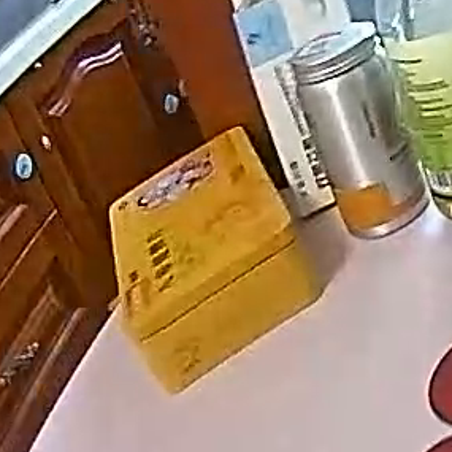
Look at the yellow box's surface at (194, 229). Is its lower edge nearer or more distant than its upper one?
Nearer.
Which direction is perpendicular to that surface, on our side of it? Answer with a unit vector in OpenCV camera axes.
x=-0.43, y=-0.80, z=-0.42
